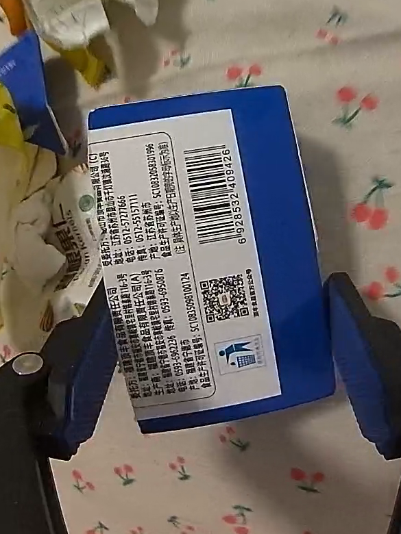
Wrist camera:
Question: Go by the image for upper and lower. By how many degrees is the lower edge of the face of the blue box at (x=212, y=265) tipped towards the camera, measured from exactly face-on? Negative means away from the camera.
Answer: -3

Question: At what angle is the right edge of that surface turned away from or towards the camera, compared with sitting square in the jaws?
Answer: 7° away from the camera

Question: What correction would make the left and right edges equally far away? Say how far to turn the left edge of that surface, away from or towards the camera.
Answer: turn it 5° away from the camera

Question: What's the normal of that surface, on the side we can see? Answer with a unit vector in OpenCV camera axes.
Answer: [0.06, 0.05, -1.00]

